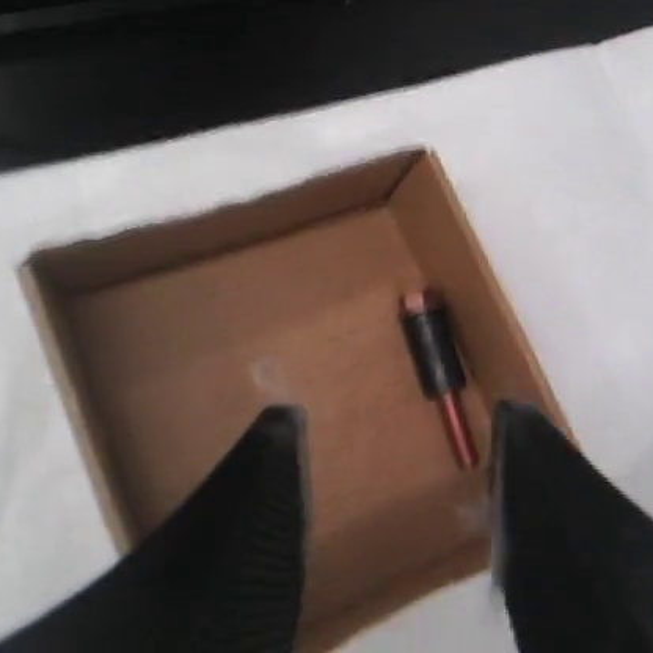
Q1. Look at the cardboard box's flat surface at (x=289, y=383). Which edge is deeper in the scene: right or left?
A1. The right edge.

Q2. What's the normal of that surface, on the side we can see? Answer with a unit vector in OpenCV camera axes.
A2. [0.19, -0.18, -0.96]

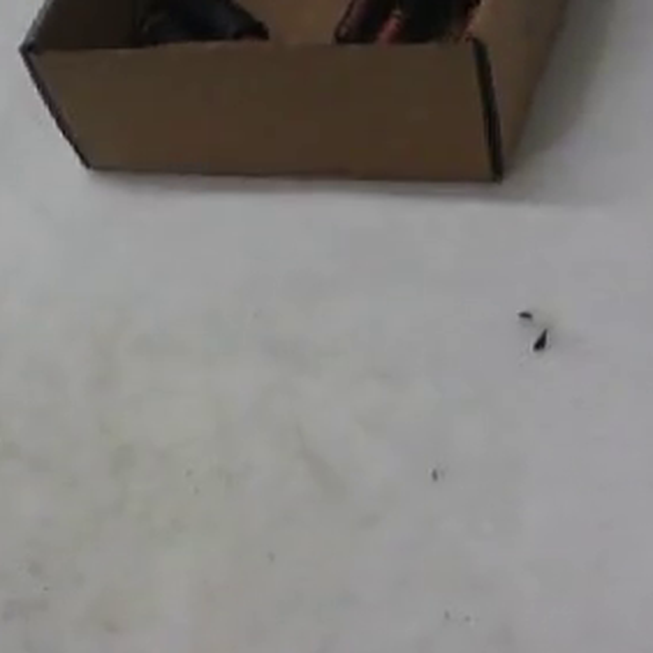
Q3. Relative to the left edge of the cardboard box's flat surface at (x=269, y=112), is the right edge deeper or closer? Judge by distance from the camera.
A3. Closer.

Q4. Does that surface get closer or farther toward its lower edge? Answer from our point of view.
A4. Farther.

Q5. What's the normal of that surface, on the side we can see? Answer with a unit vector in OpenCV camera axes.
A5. [-0.28, 0.79, -0.54]

